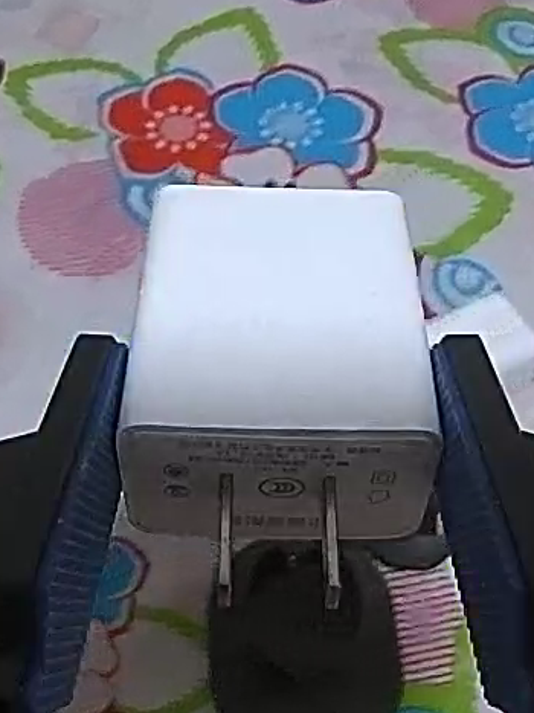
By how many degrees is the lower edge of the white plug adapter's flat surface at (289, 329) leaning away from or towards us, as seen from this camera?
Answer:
40 deg towards.
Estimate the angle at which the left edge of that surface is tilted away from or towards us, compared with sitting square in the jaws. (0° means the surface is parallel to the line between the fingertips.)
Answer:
1 deg towards.
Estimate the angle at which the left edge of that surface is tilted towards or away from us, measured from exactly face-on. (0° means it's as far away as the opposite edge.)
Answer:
2 deg towards.
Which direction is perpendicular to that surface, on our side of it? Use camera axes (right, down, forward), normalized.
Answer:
[0.01, -0.62, -0.79]
